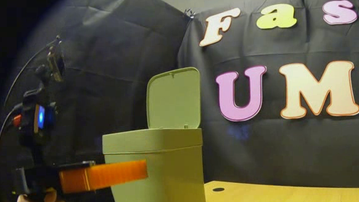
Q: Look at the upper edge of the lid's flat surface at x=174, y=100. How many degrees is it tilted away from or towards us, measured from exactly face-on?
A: Away by 4°.
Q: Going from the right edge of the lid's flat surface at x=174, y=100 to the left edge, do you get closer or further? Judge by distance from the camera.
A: Further.
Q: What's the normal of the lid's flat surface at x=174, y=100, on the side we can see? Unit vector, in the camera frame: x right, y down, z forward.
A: x=-0.59, y=-0.06, z=-0.81
